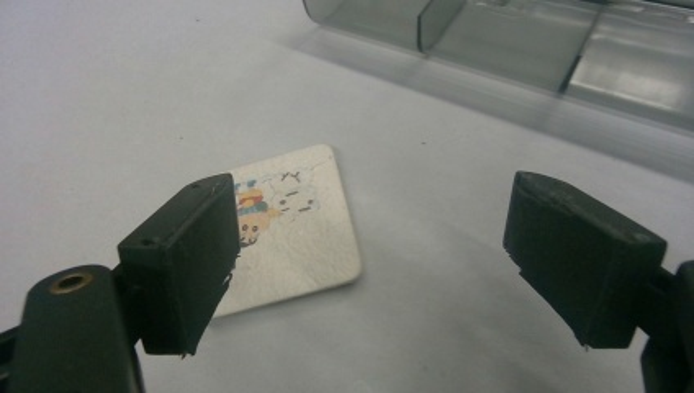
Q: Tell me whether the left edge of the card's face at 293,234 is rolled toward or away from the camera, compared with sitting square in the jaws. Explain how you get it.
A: Normal (right, down, forward): [-0.14, -0.45, -0.88]
Line between the fingertips: [1.00, 0.01, 0.01]
Result: Away
